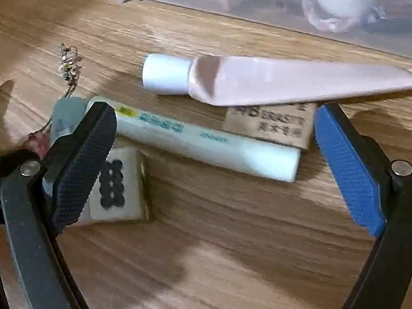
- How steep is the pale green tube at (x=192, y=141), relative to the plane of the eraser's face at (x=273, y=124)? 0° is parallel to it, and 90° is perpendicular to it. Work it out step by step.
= Ends: right (x=298, y=167); left (x=90, y=105)
Axis, left to right (right, down, forward): x=0.92, y=0.28, z=-0.27
Other normal: x=-0.21, y=-0.24, z=-0.95
Result: 0 degrees
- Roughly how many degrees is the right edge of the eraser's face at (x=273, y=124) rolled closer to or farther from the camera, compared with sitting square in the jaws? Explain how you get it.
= Normal (right, down, forward): x=-0.21, y=-0.24, z=-0.95
Line between the fingertips: x=1.00, y=0.01, z=-0.02
Result: 11 degrees closer
